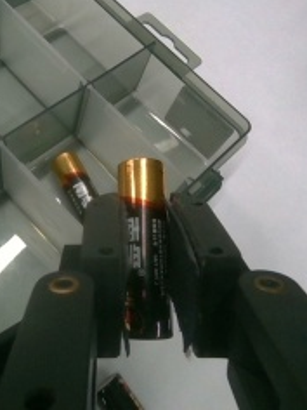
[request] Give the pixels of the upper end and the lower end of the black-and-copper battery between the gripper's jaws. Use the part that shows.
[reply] x=141, y=158 and x=152, y=338
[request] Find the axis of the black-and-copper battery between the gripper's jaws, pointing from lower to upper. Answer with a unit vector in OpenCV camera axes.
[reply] [-0.06, -0.99, 0.09]
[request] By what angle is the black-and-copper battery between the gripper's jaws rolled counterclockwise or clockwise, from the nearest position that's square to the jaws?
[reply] Counterclockwise by 3°
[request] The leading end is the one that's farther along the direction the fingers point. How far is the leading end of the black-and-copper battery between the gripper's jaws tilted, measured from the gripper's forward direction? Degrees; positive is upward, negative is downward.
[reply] 66
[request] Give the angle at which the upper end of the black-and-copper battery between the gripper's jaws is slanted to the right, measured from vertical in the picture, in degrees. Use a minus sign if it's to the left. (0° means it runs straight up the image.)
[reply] -4
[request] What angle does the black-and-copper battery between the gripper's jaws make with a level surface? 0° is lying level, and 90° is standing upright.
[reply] 16°
